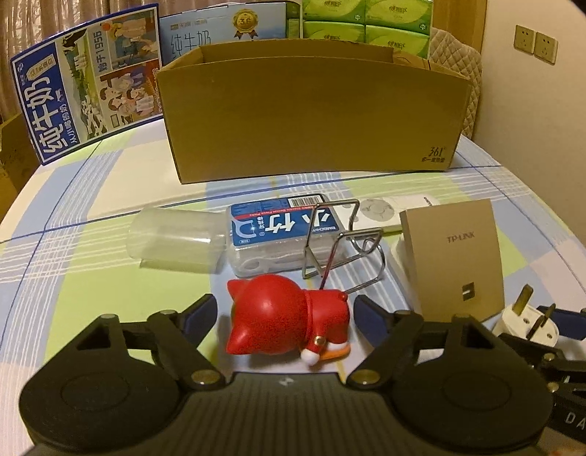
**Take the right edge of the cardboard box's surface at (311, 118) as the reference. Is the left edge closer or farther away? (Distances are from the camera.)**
closer

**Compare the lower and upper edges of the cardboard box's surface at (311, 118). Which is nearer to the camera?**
the upper edge

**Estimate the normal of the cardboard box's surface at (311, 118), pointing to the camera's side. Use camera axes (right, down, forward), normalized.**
[0.13, 0.71, -0.69]

